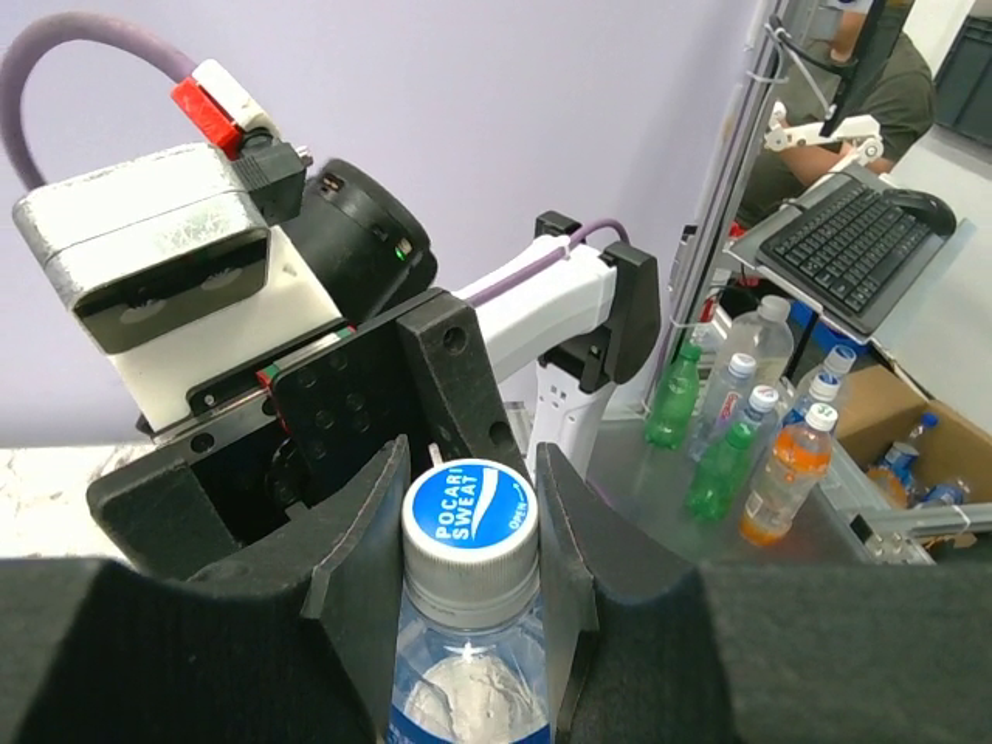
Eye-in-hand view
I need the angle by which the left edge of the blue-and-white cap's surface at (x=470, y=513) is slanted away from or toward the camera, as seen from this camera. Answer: Away by 2 degrees
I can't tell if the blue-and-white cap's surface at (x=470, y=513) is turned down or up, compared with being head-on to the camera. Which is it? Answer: Up
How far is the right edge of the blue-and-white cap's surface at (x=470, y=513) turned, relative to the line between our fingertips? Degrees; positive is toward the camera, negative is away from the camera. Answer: 0
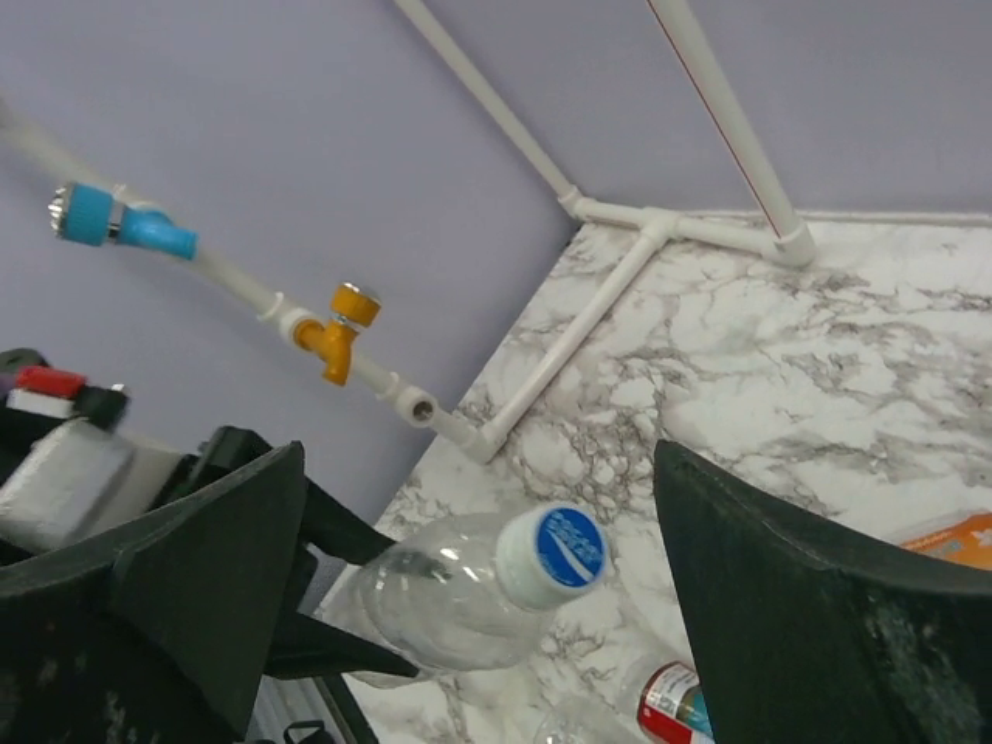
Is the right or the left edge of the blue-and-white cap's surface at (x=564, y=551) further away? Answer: Right
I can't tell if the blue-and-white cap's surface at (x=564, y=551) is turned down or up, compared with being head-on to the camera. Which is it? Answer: Up
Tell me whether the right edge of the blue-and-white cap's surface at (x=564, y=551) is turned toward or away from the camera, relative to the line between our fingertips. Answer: Away
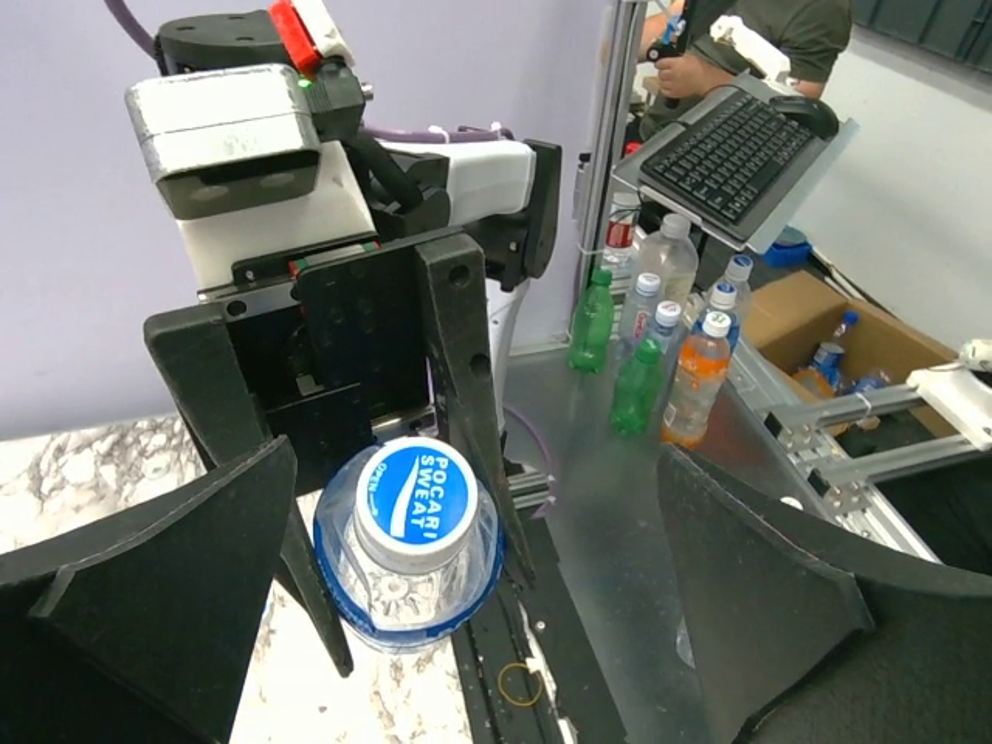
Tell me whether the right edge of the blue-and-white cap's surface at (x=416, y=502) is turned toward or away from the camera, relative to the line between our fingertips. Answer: Away
